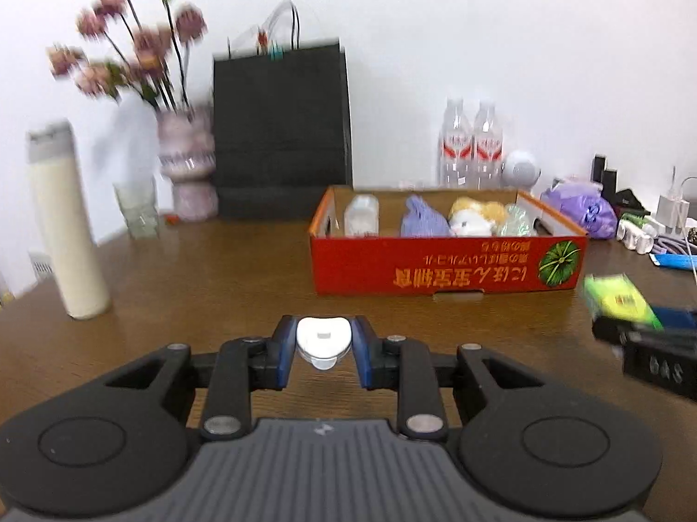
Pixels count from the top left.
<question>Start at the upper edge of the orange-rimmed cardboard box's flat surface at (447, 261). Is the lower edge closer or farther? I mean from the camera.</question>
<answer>farther</answer>
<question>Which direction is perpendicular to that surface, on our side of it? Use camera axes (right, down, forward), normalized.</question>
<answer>(-0.05, 0.45, -0.89)</answer>
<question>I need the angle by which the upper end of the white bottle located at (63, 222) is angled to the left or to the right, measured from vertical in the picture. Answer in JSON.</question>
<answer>{"direction": "left", "degrees": 12}</answer>
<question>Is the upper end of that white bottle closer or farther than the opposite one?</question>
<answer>closer</answer>
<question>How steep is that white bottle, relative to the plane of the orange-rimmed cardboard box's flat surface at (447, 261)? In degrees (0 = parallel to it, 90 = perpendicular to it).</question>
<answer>3°</answer>
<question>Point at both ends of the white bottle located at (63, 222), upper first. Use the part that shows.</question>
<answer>(49, 124) and (91, 317)</answer>
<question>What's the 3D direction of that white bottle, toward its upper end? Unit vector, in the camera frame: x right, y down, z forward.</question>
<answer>(0.01, -0.91, -0.41)</answer>
